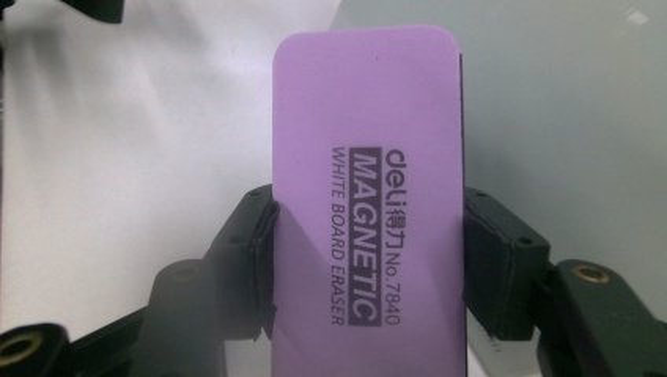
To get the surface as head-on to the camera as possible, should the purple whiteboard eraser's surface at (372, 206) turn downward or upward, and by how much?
turn it downward by 4 degrees

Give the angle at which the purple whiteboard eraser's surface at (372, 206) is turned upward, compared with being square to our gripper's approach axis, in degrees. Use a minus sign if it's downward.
24

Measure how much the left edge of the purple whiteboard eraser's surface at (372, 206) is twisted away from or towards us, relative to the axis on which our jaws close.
away from us by 9 degrees

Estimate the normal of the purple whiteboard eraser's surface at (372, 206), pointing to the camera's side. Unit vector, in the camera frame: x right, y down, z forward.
x=-0.14, y=-0.12, z=-0.98

